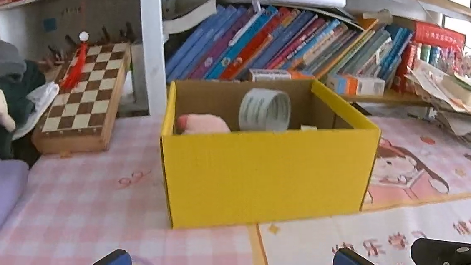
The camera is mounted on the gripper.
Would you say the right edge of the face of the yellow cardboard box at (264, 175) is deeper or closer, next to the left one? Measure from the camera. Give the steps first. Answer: Normal (right, down, forward): (0.13, 0.43, -0.89)
Result: deeper
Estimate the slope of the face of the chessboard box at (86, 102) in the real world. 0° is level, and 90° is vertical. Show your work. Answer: Normal (right, down, forward): (0.05, -0.64, -0.76)
Up: (0.02, -0.91, -0.42)
Result: 25°
